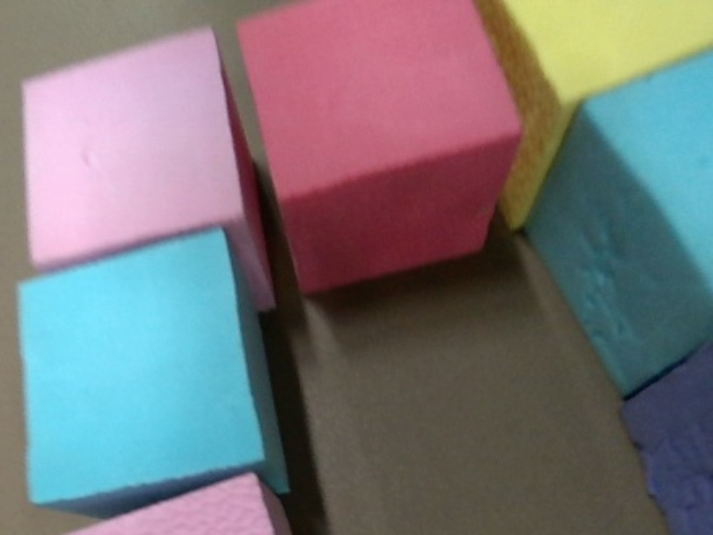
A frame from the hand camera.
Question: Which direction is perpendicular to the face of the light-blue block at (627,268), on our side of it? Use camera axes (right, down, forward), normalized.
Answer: (-0.92, 0.36, -0.16)

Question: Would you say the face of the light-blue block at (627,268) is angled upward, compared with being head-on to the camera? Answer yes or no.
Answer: no

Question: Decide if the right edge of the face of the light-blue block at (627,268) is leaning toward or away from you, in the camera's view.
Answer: toward

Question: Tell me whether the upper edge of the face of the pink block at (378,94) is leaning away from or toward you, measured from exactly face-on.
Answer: away

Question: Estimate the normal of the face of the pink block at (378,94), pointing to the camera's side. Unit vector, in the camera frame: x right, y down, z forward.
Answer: (-0.03, -0.43, -0.90)

